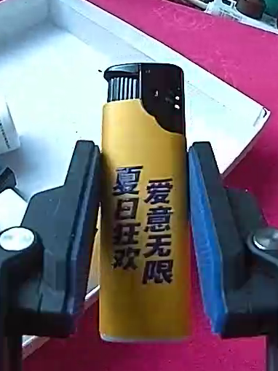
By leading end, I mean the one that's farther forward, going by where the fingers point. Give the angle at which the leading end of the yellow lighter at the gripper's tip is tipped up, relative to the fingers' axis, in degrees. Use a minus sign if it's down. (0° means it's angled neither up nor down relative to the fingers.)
44
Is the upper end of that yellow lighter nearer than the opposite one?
No
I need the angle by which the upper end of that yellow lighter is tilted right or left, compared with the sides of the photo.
Left by 2°
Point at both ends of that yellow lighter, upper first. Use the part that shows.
(140, 63) and (148, 343)
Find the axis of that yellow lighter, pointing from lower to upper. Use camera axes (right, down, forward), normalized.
[-0.02, -0.98, 0.21]
